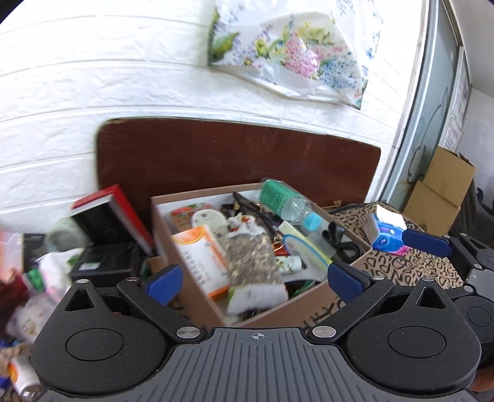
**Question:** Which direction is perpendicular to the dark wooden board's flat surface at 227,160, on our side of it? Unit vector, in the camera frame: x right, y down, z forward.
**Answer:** x=0.50, y=0.46, z=-0.74

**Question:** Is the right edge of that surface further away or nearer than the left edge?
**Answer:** Further away.

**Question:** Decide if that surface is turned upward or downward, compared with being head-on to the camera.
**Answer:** Downward.

